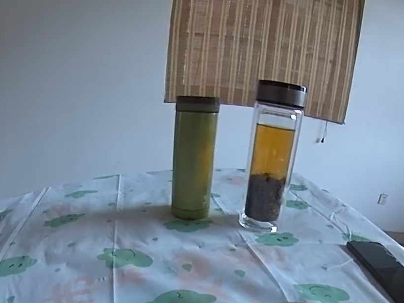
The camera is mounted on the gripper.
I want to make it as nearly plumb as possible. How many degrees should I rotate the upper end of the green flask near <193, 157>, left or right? Turn it left by 1 degree.
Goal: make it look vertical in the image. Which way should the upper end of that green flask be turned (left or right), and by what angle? Turn it left by 5 degrees.
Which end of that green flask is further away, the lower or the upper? Lower.
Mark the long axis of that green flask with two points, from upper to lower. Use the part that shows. <199, 96> and <189, 219>
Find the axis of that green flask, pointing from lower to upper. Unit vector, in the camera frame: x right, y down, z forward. (0.08, -0.98, -0.17)
